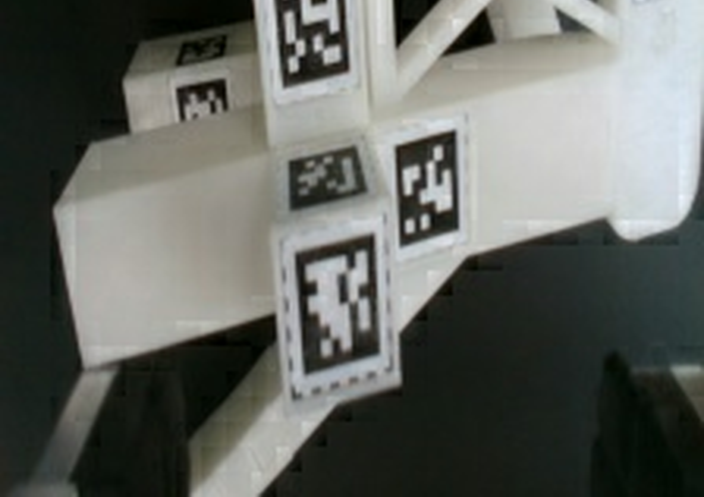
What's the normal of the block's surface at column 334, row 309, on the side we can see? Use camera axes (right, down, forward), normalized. [0.13, 0.43, -0.90]
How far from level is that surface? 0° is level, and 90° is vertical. 1 degree
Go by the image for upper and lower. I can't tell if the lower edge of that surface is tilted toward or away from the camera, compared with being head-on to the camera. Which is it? away
